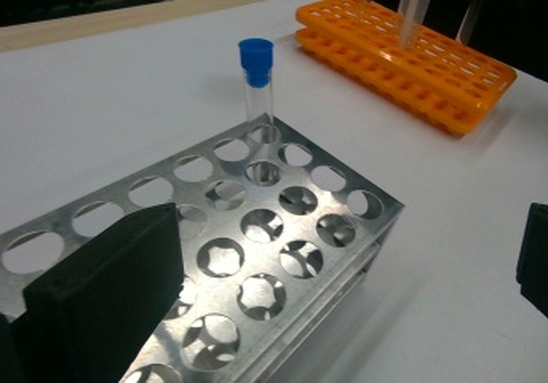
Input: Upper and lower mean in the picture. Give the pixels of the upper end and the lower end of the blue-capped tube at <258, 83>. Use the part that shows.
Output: <254, 38> and <261, 125>
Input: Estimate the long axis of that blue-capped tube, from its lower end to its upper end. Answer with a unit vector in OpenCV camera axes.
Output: x=-0.04, y=-0.65, z=-0.76
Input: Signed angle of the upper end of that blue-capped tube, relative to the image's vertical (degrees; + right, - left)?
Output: -5
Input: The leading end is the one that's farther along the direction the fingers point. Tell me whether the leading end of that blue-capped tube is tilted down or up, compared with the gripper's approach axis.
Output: down
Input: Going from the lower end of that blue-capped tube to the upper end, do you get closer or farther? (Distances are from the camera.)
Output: closer
